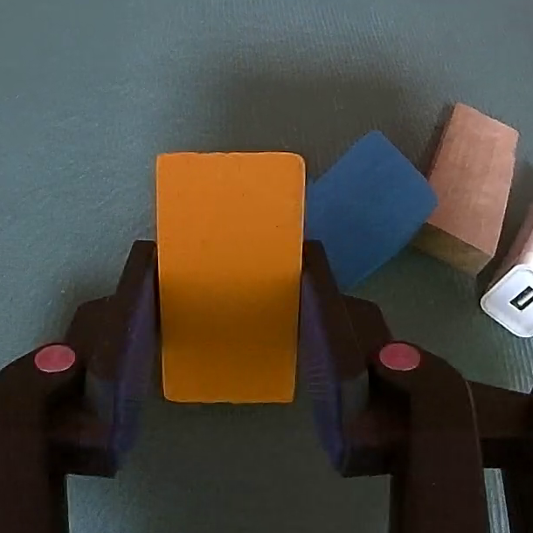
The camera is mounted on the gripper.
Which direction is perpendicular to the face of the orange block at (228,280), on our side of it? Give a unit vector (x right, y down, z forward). (0.04, 0.37, -0.93)
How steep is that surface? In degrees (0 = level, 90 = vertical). 49 degrees
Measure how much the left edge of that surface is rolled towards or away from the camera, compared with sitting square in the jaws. 2 degrees away from the camera
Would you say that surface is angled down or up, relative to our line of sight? down
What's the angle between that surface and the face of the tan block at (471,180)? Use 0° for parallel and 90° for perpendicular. 49 degrees
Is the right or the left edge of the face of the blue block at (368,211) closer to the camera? the right edge
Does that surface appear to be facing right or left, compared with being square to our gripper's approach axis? left
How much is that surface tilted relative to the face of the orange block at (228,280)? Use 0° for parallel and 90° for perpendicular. 33 degrees
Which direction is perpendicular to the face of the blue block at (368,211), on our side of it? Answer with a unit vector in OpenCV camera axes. (-0.42, 0.02, -0.91)
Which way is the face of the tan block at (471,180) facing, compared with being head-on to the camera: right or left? right
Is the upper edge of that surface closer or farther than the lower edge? farther
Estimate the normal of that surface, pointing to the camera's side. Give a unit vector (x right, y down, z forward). (0.14, -0.45, -0.88)
